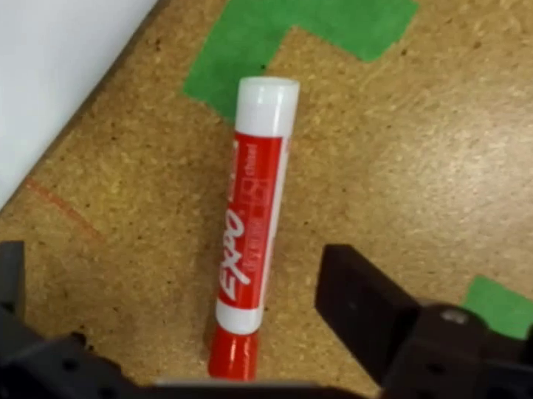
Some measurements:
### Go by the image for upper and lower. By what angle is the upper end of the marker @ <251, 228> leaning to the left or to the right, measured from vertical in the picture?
7° to the right

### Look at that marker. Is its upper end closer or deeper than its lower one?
closer

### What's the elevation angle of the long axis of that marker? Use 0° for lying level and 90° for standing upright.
0°

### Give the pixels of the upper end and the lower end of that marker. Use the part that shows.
<270, 77> and <231, 380>

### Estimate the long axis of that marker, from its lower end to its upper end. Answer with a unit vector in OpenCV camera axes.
x=0.12, y=-0.92, z=-0.36

